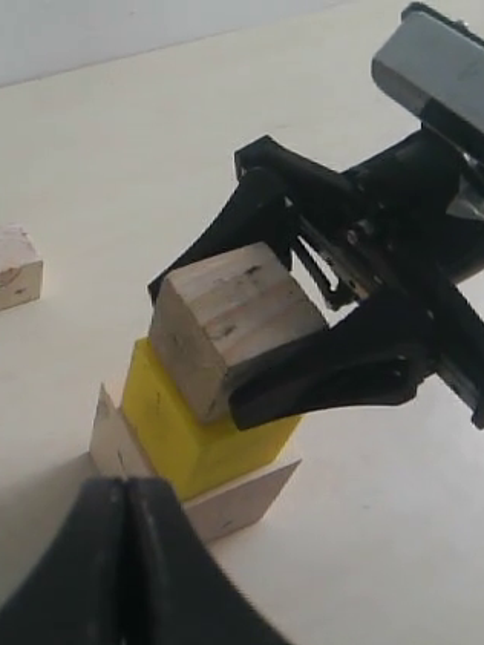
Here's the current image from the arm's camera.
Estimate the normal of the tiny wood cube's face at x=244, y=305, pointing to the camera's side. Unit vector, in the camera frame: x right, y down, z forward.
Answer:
[0.20, -0.56, -0.81]
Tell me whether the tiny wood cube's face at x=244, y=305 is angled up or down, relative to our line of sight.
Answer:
Up
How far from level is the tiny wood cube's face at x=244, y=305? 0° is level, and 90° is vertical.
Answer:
5°
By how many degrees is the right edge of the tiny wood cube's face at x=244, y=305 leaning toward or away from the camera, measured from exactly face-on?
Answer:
14° away
